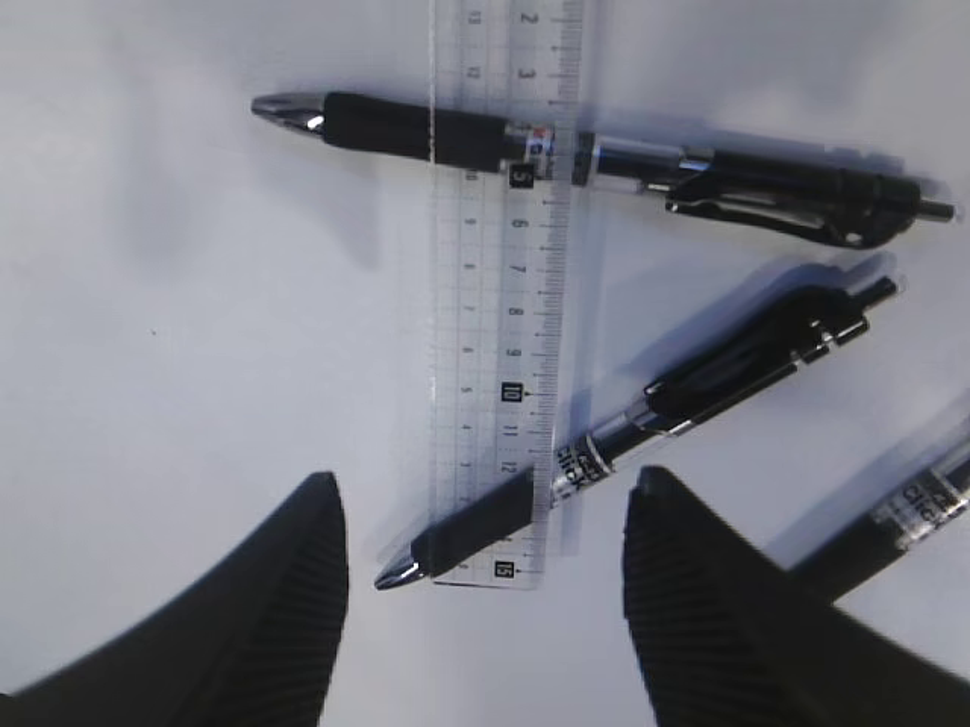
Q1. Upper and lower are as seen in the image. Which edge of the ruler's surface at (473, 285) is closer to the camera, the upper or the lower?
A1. upper

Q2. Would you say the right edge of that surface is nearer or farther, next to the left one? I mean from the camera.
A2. nearer

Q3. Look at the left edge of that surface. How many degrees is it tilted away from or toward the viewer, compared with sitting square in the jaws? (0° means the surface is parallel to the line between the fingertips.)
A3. 9° away

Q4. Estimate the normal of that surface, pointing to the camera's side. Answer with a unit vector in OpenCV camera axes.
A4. [-0.14, 0.38, -0.92]

